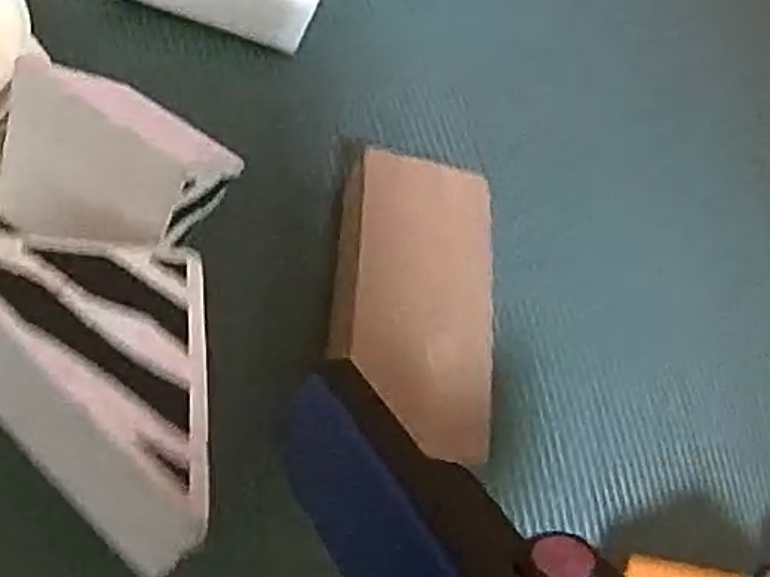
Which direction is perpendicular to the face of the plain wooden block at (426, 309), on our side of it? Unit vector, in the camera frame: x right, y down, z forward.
[0.40, -0.48, -0.78]
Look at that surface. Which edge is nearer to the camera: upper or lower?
the lower edge
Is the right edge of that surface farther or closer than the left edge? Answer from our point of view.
farther
